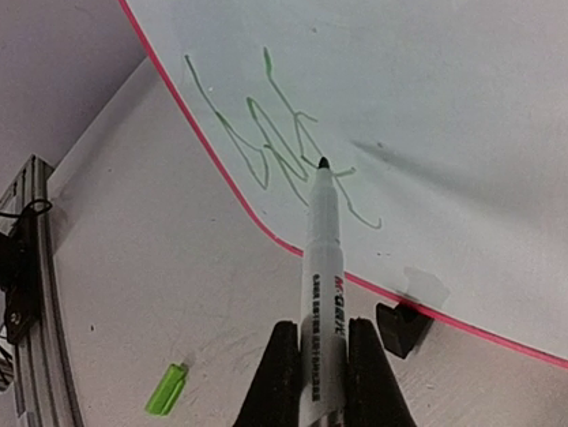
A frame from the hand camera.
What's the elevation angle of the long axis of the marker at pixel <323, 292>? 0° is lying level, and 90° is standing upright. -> 16 degrees
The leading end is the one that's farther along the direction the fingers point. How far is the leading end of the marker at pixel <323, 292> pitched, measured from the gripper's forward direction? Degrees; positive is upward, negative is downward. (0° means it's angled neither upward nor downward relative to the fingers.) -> 2
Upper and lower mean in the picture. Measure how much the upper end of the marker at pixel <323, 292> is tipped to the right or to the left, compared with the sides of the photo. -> 0 degrees
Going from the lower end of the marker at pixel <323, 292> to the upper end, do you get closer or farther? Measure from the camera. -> farther
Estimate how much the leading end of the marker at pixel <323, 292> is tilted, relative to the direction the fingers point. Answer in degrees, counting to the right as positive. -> 0
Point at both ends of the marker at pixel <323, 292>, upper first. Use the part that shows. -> <324, 158> and <322, 426>
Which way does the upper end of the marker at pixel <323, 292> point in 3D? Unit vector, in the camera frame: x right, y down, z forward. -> x=0.07, y=-0.67, z=0.74
